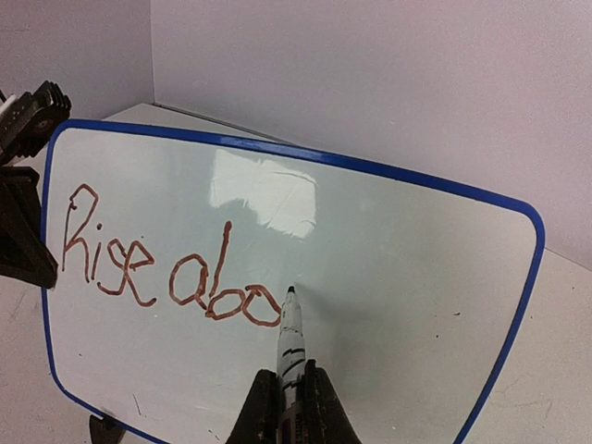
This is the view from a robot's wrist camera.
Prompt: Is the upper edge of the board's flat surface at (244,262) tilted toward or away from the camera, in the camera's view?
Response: toward the camera

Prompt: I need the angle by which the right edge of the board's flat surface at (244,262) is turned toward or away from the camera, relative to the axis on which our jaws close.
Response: 8° toward the camera

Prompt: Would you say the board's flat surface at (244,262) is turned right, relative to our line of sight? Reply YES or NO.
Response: NO

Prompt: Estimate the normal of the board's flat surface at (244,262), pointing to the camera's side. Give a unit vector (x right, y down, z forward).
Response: (-0.12, 0.11, -0.99)

